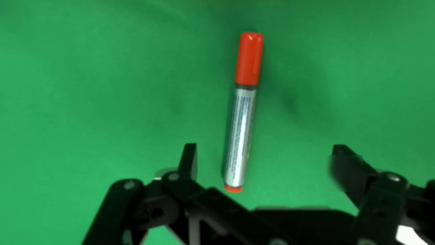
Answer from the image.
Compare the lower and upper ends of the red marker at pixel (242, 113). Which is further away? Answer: lower
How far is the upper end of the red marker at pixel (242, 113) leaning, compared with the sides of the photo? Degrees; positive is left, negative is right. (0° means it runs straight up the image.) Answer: -9
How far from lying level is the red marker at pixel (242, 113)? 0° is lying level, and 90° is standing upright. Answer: 1 deg
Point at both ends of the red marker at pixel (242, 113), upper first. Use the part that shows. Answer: (254, 32) and (230, 192)
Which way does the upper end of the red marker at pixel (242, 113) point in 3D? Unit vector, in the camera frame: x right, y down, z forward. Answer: x=0.11, y=-0.93, z=-0.36
